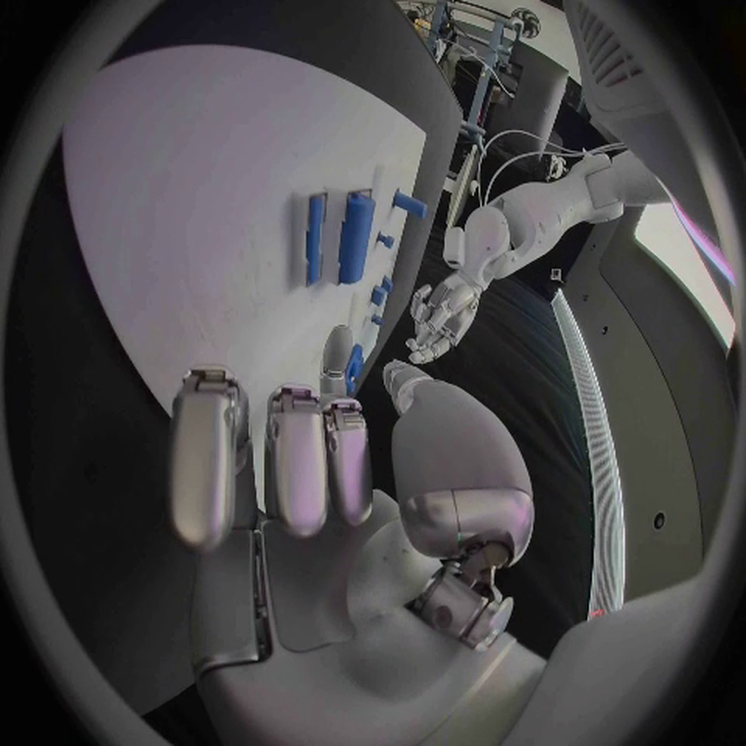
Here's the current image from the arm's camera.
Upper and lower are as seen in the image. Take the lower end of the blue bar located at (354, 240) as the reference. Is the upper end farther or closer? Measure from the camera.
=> closer
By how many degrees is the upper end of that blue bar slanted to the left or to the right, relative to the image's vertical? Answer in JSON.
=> {"direction": "right", "degrees": 11}
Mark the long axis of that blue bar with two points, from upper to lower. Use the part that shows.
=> (363, 195) and (346, 284)
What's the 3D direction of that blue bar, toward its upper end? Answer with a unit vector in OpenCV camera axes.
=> x=0.27, y=-0.66, z=-0.70
